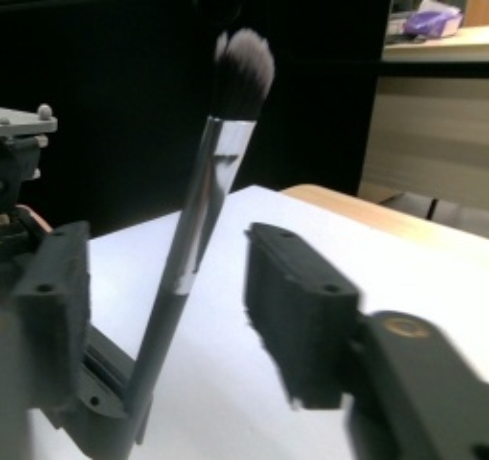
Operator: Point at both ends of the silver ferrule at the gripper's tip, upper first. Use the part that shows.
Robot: (233, 115) and (173, 292)
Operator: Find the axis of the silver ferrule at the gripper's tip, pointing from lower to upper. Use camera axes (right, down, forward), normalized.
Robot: (0.34, -0.86, -0.39)
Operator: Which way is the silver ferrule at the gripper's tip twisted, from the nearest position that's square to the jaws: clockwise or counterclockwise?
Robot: Clockwise.
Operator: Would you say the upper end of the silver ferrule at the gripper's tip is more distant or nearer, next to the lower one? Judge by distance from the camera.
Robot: Nearer.
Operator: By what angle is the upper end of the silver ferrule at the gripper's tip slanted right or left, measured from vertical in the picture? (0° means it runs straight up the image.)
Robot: Right by 19 deg.
